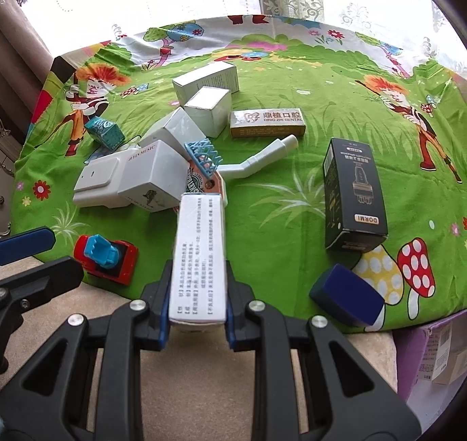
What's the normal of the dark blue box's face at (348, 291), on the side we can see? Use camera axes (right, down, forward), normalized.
(-0.16, -0.35, -0.92)
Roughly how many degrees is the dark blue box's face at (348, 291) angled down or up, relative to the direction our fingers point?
Up by 39°
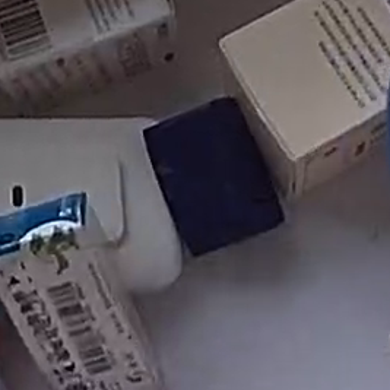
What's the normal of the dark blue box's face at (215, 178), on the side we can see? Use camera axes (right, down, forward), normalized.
(-0.04, -0.17, -0.98)
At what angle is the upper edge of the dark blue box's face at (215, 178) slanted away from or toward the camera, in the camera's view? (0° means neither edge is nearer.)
Away from the camera by 11°
